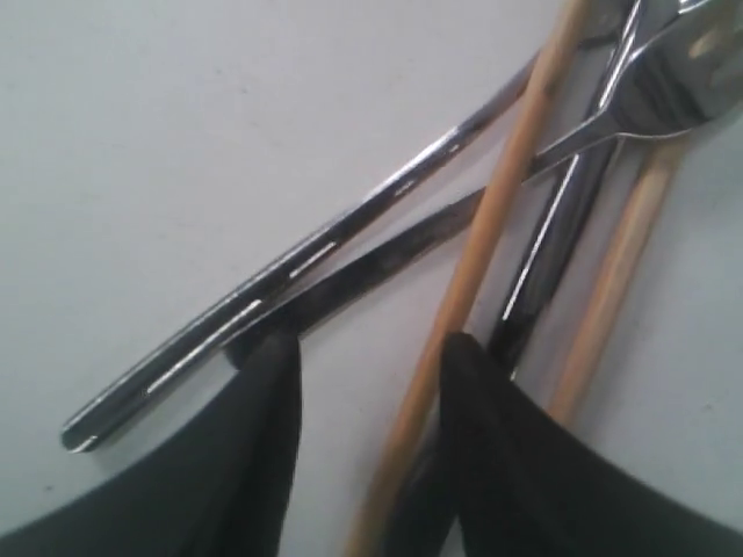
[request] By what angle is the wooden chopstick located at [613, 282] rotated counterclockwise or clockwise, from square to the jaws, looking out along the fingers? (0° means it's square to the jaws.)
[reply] CW by 21 degrees.
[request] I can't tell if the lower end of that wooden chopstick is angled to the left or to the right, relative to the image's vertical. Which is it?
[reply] Left.
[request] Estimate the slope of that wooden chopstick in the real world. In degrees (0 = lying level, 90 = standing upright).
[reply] 1 degree.
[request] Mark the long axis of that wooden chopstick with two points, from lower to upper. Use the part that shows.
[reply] [559, 422] and [671, 136]
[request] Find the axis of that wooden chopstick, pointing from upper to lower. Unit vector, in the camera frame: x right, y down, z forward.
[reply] (-0.36, 0.93, 0.05)
